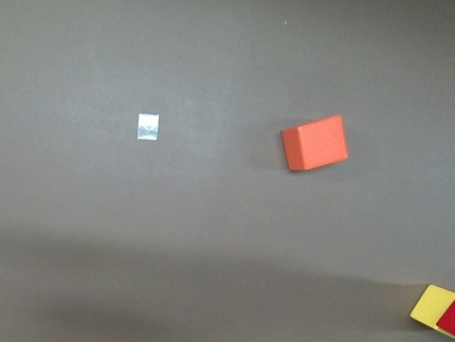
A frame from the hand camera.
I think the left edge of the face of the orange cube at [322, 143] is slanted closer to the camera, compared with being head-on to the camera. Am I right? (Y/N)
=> Y
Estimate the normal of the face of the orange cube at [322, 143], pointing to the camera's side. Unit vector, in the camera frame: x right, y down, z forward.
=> [0.22, 0.03, -0.97]
